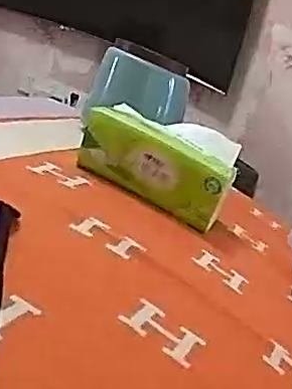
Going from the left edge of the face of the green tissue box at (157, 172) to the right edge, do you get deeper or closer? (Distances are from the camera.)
Closer
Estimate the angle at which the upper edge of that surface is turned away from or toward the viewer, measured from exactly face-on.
3 deg toward the viewer
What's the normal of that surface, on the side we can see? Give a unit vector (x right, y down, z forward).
(-0.23, 0.09, -0.97)
